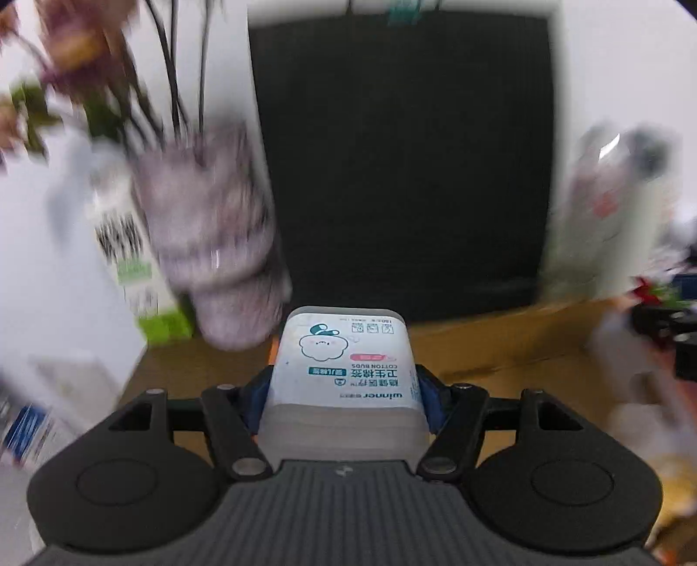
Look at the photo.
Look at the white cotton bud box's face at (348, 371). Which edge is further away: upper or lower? upper
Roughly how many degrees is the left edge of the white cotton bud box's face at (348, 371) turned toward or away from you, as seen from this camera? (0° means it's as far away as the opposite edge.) toward by 2°
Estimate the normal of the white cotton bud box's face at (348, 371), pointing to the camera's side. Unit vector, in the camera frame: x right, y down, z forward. [0.02, -0.84, -0.54]
